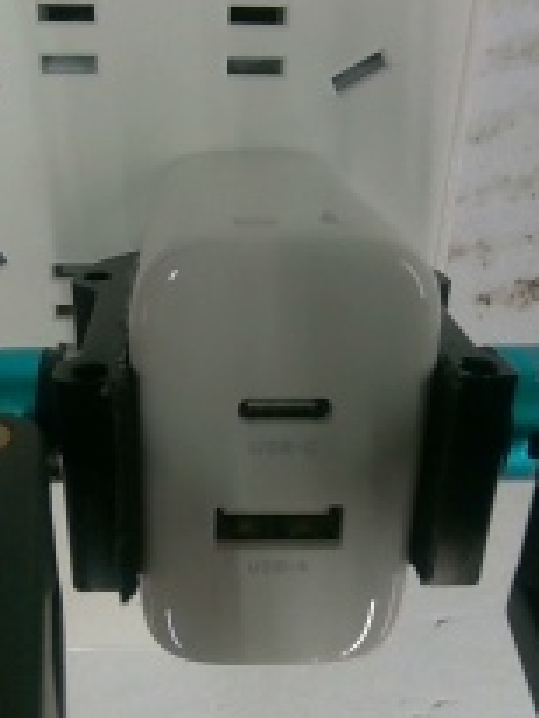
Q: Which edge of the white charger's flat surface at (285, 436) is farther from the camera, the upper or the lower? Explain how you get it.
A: Normal (right, down, forward): (0.14, 0.27, -0.95)
Result: lower
